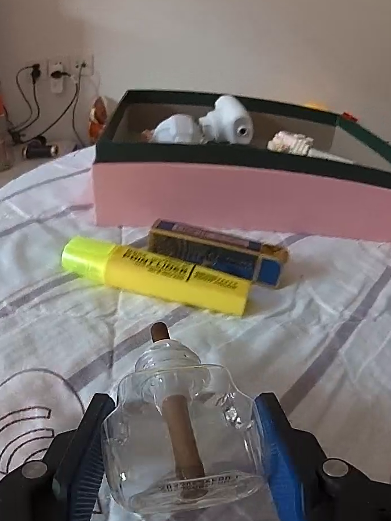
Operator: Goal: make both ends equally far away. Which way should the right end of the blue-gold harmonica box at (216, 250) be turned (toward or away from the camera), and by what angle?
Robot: turn it away from the camera by 4 degrees
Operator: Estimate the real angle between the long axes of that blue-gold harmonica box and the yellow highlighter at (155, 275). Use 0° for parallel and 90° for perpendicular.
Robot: 1 degree
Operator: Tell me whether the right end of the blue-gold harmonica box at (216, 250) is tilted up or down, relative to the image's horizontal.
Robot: down
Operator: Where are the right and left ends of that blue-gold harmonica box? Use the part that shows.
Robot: (284, 269) and (148, 232)
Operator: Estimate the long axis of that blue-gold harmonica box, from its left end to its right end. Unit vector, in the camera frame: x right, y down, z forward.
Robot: x=0.96, y=0.26, z=-0.11
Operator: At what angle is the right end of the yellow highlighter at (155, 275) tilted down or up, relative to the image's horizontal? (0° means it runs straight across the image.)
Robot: down by 15 degrees
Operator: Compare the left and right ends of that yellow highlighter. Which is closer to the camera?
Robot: right
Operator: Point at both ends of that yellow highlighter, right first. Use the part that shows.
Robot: (248, 301) and (62, 251)
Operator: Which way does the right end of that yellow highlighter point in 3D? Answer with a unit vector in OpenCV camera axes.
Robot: x=0.96, y=0.26, z=-0.13
